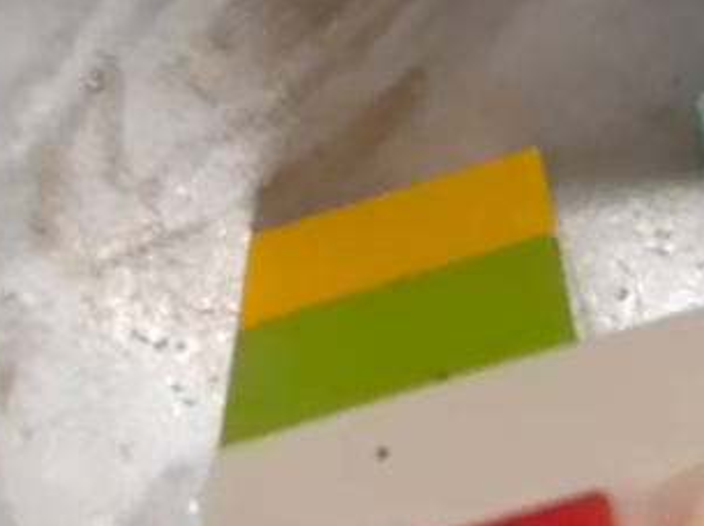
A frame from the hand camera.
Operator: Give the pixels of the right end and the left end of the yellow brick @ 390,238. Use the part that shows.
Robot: 549,190 and 229,287
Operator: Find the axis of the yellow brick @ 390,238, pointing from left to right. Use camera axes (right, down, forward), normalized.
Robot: x=0.96, y=-0.27, z=-0.10
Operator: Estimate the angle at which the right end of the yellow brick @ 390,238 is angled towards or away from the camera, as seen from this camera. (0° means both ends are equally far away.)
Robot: 4 degrees towards the camera
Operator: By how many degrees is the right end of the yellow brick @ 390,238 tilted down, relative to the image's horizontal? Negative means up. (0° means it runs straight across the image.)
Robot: -17
